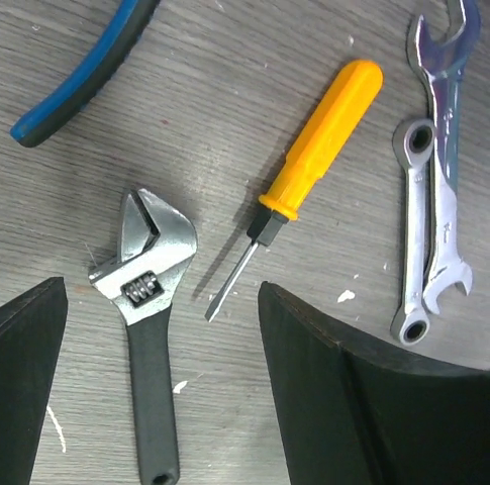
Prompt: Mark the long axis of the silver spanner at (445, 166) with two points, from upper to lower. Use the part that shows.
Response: (442, 2) and (448, 314)

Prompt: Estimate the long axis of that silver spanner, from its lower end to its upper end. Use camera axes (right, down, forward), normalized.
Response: [-0.24, -0.83, -0.50]

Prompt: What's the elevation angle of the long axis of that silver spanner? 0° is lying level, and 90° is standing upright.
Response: 0 degrees

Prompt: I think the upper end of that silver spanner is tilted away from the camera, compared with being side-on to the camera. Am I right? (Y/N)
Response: N

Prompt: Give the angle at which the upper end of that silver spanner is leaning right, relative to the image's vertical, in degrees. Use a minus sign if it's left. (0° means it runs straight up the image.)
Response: -1

